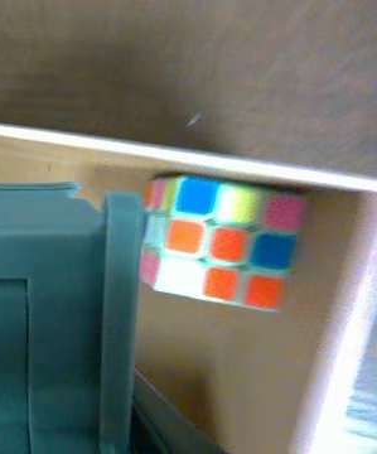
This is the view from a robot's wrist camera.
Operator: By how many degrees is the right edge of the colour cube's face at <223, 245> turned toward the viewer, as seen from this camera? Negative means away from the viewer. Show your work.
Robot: Normal (right, down, forward): x=0.28, y=0.10, z=-0.96
Result: -20
